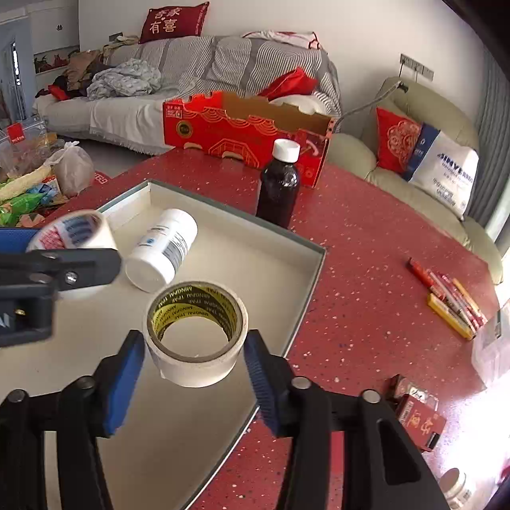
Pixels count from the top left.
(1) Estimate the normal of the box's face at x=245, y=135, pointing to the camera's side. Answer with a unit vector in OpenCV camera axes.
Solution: (-0.36, 0.63, -0.68)
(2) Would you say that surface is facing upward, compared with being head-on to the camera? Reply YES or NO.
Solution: NO
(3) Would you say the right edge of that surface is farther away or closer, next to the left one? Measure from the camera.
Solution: Closer
